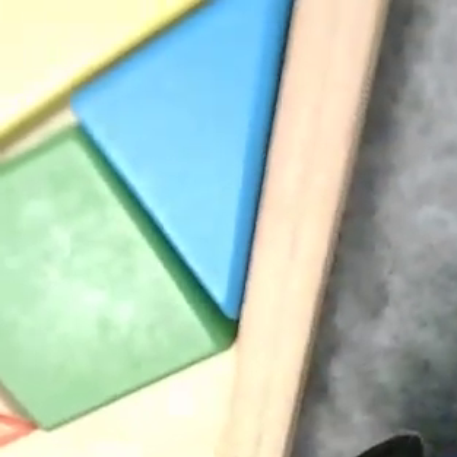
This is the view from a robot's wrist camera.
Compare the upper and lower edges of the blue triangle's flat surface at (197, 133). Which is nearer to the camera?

the upper edge

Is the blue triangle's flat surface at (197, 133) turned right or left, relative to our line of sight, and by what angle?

21° left

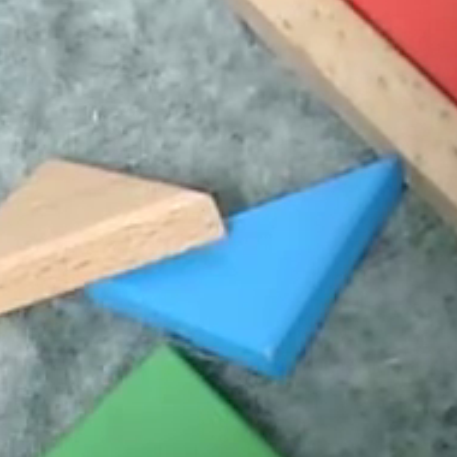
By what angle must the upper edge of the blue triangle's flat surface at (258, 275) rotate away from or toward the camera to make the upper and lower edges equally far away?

turn it 21° toward the camera

